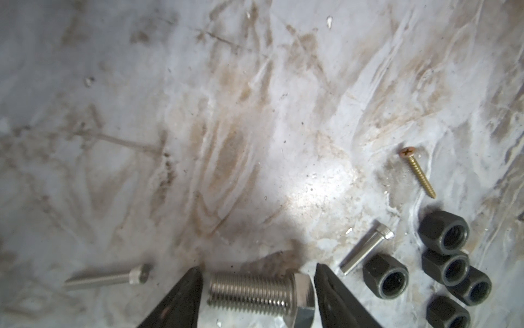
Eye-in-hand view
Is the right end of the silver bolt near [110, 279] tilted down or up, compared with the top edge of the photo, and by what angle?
Up by 8 deg.
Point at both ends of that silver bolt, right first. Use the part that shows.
[149, 273] and [63, 286]
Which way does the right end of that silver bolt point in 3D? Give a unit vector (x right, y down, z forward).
x=0.99, y=-0.14, z=0.03
